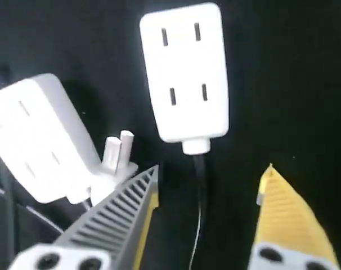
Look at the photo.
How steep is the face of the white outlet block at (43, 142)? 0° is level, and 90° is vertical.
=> 2°
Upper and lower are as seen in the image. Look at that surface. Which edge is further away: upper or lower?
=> lower
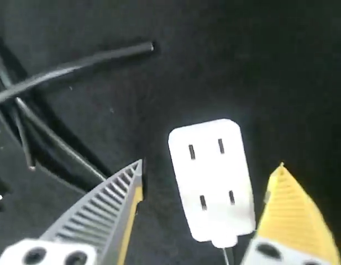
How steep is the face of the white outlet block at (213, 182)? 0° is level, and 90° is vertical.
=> 3°
